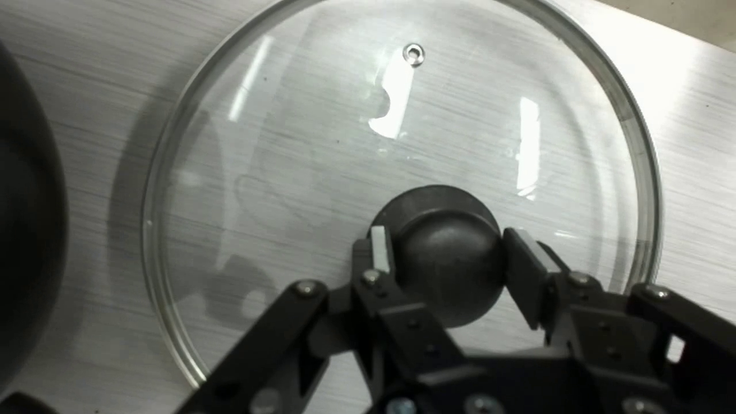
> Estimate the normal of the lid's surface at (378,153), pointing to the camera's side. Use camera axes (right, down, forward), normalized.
(0.10, 0.13, -0.99)
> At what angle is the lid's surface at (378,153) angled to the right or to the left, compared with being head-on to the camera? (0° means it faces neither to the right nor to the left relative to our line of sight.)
7 deg to the right.
